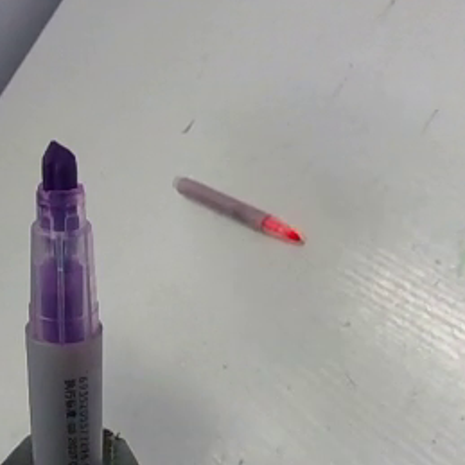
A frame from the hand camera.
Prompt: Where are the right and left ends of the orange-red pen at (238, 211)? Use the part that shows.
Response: (303, 240) and (174, 182)

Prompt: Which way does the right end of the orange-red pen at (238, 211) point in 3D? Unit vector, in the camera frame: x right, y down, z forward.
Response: [0.72, 0.35, -0.60]

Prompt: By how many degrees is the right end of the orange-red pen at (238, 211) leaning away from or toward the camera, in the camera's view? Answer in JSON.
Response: {"direction": "toward", "degrees": 37}

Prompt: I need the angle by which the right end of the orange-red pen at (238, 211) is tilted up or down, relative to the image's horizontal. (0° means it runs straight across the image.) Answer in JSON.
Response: {"direction": "down", "degrees": 24}

